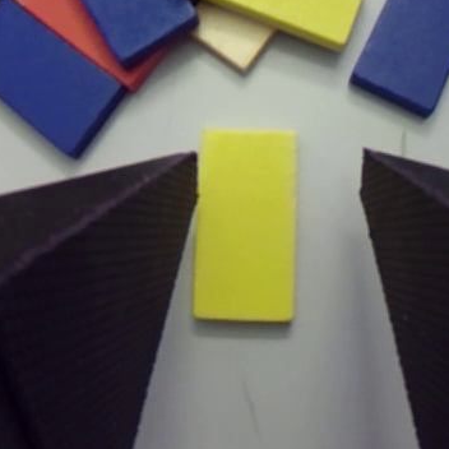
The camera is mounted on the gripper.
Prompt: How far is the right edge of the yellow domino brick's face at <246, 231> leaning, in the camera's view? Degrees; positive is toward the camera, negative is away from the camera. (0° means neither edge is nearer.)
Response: 2

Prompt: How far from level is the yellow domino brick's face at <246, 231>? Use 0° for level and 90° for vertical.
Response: 1°

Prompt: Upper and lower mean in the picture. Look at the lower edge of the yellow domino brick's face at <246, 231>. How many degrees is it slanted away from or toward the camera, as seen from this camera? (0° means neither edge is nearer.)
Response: 3° toward

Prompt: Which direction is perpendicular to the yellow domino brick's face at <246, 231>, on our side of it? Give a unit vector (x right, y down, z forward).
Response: x=-0.07, y=-0.06, z=-1.00

